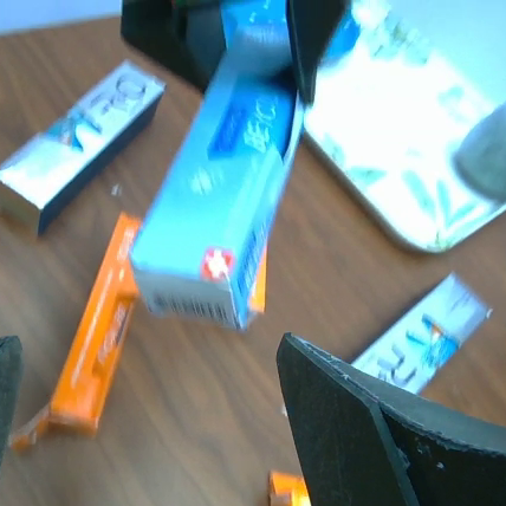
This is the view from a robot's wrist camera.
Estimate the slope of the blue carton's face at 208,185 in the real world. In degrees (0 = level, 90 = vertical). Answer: 22°
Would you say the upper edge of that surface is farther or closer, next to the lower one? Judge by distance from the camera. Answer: Farther
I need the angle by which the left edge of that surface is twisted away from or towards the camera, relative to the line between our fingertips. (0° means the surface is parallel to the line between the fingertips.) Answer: 7° away from the camera
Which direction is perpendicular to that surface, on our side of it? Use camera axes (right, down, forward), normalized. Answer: [0.04, -0.64, -0.77]
